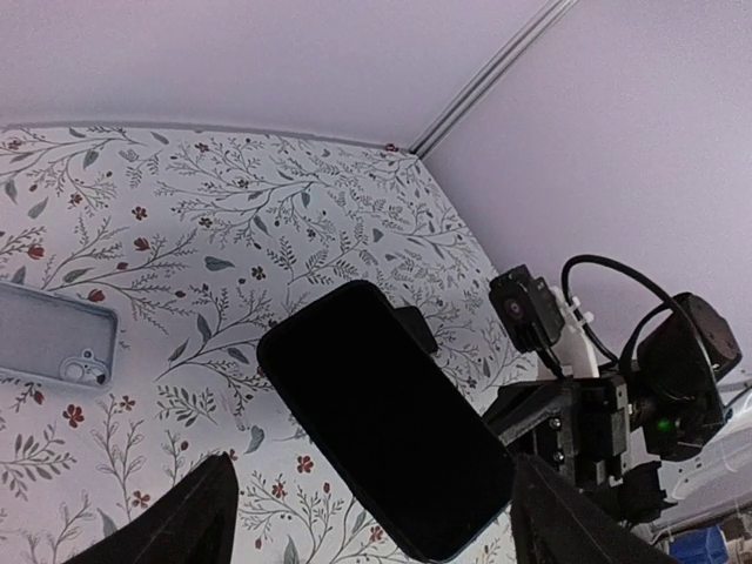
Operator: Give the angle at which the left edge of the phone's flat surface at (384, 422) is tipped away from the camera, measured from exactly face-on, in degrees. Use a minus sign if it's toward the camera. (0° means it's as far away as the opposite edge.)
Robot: -12
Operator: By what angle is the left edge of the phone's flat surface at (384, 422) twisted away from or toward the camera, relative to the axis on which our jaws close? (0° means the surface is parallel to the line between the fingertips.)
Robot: 11° toward the camera.
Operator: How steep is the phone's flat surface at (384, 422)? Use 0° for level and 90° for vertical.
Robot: 29°.
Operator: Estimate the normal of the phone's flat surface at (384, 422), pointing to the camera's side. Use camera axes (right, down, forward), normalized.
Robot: [0.19, -0.38, -0.90]
